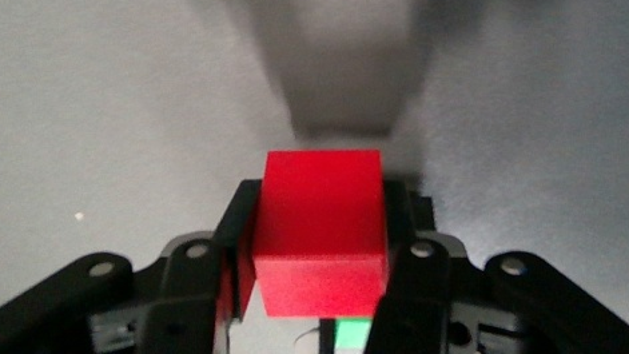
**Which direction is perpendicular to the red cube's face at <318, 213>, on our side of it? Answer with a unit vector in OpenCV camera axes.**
x=-0.03, y=-0.55, z=-0.84

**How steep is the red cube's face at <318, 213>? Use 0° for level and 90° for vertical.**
87°

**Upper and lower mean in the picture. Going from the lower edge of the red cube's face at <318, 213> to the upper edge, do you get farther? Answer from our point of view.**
yep

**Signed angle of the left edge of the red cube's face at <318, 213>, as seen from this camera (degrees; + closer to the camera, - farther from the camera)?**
-2

